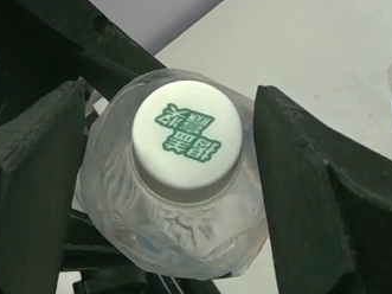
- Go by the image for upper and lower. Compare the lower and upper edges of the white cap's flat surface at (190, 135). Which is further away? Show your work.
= Normal (right, down, forward): (0.01, -0.16, -0.99)
Result: Upper.
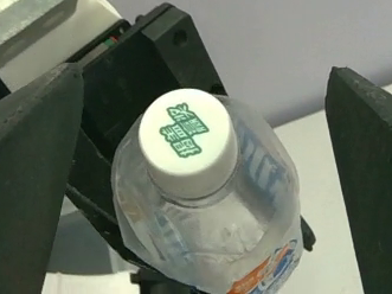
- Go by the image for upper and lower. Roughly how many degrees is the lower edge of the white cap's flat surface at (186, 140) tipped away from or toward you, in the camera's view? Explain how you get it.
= Normal (right, down, forward): (-0.17, -0.27, -0.95)
Result: 17° toward.
